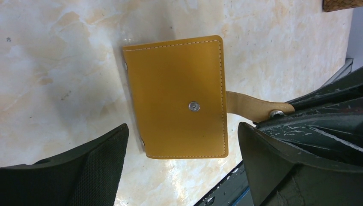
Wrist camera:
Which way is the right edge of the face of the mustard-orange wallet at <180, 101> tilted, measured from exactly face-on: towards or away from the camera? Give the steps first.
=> Normal (right, down, forward): x=-0.18, y=0.37, z=-0.91
Result: Towards.
